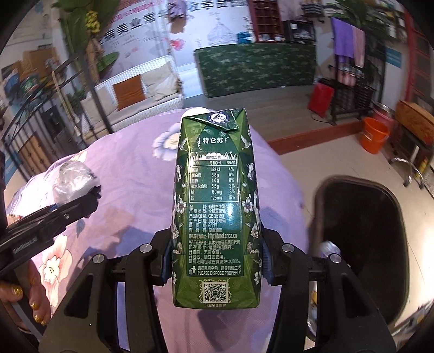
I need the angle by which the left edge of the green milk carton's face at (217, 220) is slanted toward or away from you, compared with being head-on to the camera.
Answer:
1 degree away from me
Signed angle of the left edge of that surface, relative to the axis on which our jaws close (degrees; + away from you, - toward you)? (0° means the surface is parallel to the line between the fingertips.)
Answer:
1
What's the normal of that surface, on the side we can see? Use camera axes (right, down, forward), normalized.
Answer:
x=-0.02, y=-0.35, z=-0.93
